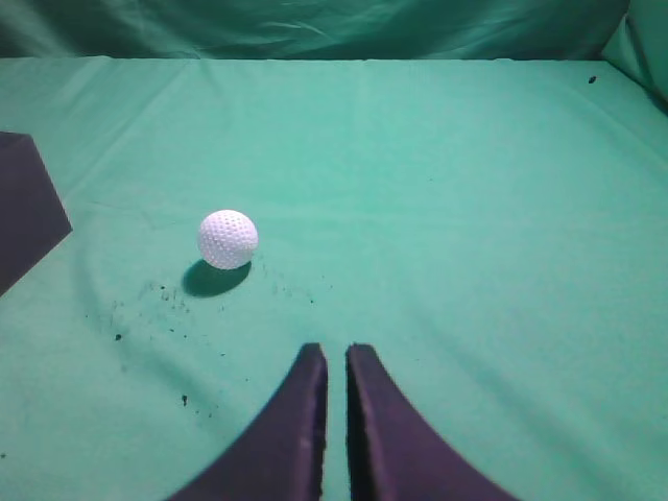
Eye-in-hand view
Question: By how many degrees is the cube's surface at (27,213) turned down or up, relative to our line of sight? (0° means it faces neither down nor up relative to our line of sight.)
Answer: Down by 9°.

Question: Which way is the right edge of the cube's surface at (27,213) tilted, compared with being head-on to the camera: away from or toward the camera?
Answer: Away from the camera.

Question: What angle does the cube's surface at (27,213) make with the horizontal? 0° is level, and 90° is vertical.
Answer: 89°.

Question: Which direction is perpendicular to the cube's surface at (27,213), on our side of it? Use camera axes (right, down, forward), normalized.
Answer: (0.97, 0.13, -0.22)

